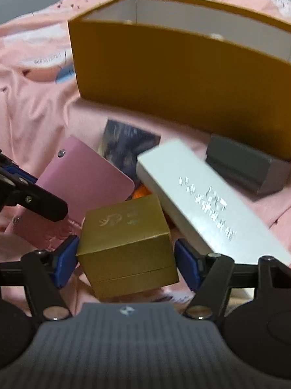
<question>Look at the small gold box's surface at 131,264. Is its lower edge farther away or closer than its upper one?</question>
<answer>farther away</answer>
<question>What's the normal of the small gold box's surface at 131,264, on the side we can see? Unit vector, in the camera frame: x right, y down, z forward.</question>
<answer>x=0.11, y=0.32, z=-0.94</answer>
